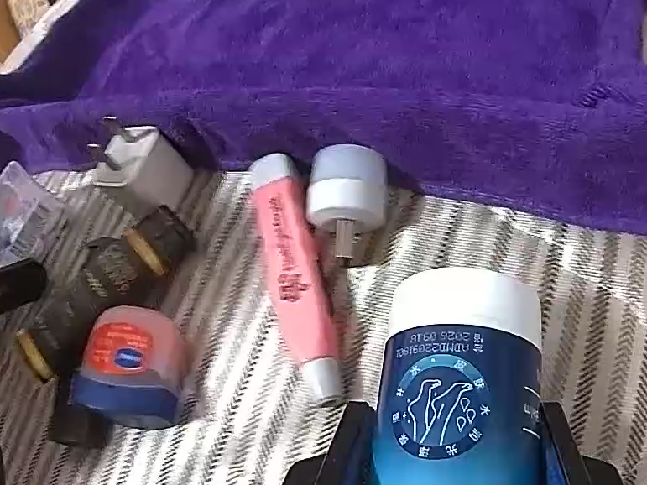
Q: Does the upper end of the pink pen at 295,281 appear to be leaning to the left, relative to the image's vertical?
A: yes
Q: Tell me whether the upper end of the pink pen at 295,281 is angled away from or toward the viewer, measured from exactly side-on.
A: away from the viewer
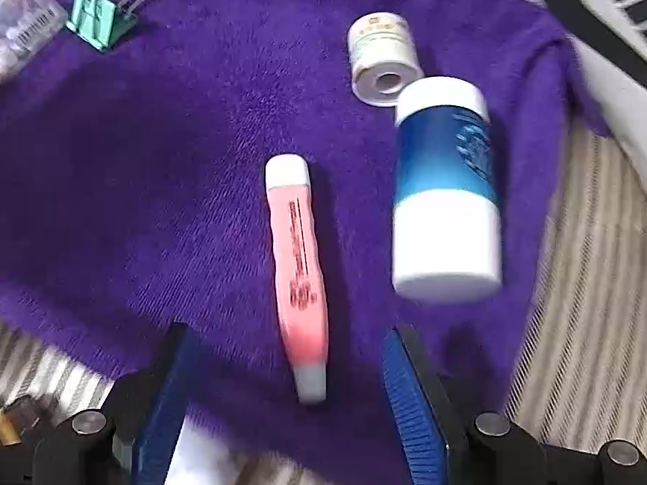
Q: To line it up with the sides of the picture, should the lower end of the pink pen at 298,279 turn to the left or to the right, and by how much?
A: turn it 7 deg to the left
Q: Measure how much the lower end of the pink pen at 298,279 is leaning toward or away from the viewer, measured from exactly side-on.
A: 16 deg toward the viewer
